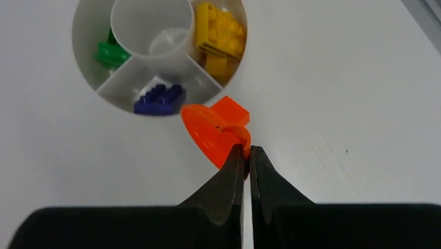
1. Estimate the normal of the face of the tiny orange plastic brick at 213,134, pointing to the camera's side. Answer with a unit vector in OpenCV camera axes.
(-0.57, 0.42, -0.71)
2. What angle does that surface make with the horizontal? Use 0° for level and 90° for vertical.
45°
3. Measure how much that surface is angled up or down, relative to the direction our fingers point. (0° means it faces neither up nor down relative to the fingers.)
up by 23°
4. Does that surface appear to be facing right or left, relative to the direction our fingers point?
left
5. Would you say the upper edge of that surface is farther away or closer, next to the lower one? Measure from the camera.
closer
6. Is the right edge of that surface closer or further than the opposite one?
closer
